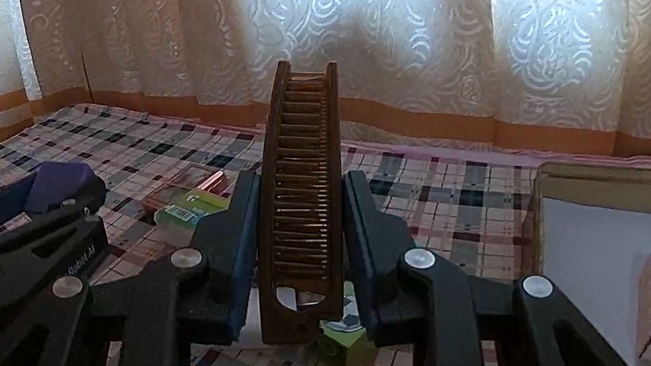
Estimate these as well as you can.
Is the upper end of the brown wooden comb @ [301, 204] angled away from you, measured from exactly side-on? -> yes
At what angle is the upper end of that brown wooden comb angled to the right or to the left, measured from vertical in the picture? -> right by 1 degree
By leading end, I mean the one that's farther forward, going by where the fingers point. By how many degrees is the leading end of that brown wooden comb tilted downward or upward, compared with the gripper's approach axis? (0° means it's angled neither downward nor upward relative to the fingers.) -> up by 35 degrees
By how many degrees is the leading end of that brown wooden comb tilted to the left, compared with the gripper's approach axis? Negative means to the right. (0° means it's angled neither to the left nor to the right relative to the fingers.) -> -2
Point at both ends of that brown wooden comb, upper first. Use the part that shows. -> [304, 61] and [298, 345]
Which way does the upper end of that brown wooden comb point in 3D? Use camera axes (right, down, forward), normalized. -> (-0.01, -0.91, 0.42)
